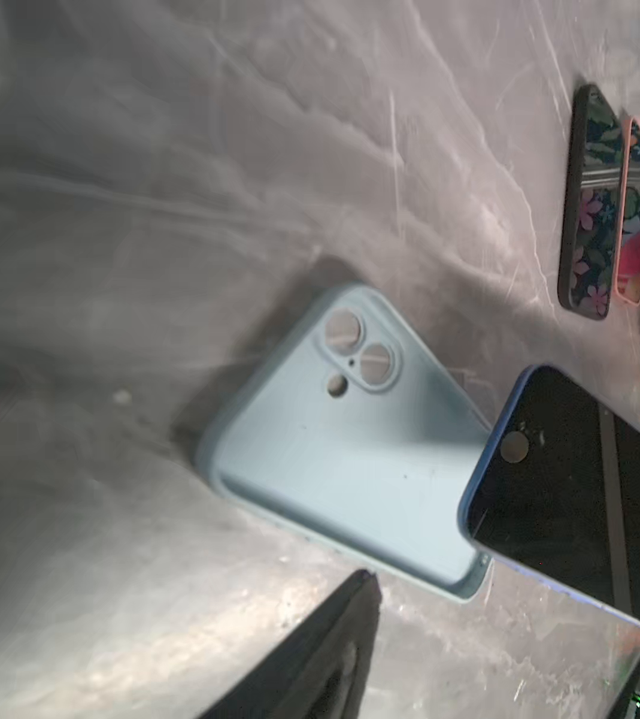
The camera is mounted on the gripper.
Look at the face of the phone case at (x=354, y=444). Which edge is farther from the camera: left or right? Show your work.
Normal (right, down, forward): [0.50, 0.06, -0.86]
Result: right
